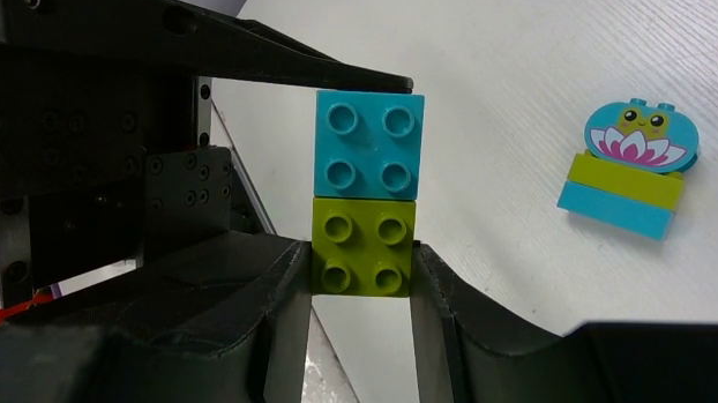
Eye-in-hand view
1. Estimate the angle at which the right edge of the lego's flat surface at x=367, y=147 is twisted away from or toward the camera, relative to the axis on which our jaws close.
1 degree away
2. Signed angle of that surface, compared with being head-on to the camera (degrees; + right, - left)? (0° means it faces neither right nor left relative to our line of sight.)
1
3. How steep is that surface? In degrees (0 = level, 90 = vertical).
42 degrees
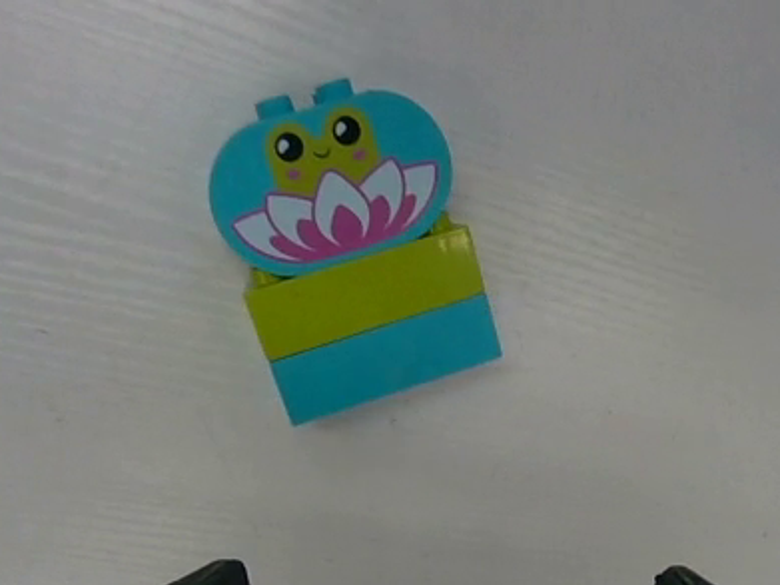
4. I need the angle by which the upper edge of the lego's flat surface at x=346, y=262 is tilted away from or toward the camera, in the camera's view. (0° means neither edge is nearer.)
5 degrees toward
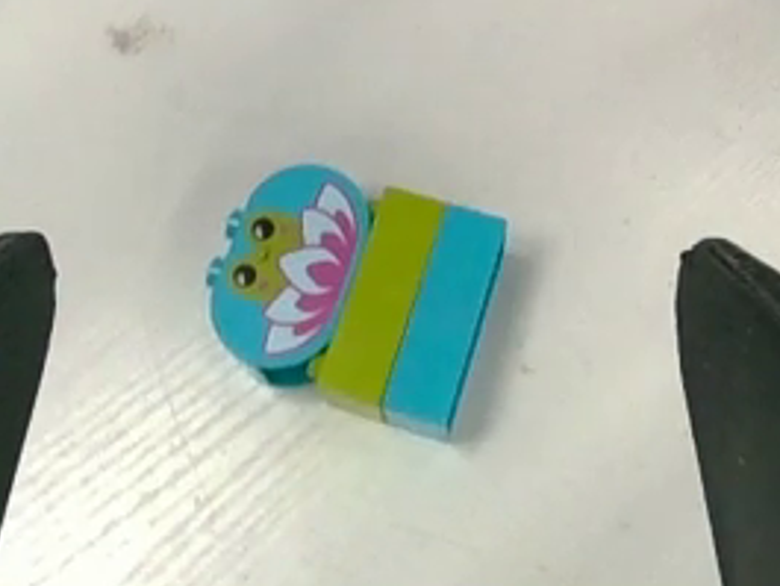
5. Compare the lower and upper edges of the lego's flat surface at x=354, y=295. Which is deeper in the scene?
Upper
